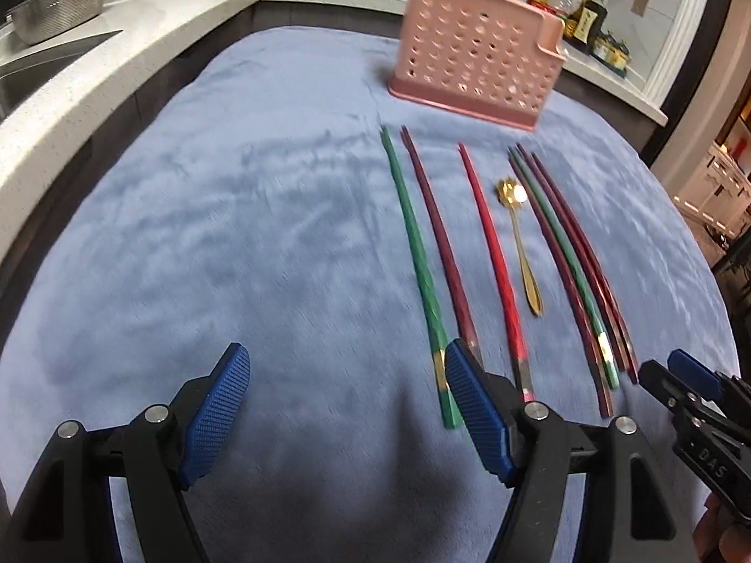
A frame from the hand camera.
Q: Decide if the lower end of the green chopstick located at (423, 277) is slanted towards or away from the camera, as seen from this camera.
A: Towards
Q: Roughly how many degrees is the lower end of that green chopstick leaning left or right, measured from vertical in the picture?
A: 13 degrees right
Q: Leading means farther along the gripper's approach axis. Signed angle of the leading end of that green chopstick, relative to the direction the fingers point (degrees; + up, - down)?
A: 39
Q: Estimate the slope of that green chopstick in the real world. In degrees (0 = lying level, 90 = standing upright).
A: 1 degree
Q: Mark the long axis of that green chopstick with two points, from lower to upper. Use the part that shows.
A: (451, 428) and (384, 127)
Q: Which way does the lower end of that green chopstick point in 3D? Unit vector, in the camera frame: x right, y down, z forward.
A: x=0.12, y=0.85, z=-0.51
